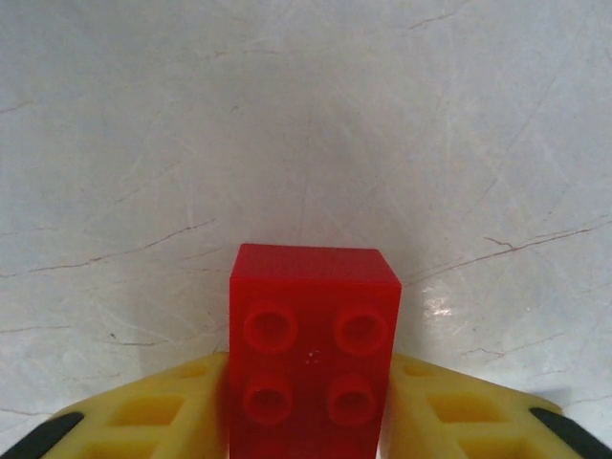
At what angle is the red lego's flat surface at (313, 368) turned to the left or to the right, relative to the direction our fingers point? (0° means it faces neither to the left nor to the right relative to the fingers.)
right by 2°

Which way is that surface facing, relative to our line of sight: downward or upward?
down

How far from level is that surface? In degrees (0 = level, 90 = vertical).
2°

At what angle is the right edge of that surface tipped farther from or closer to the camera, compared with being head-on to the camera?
farther by 5°

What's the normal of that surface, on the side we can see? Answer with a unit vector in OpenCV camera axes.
x=0.05, y=0.26, z=-0.96

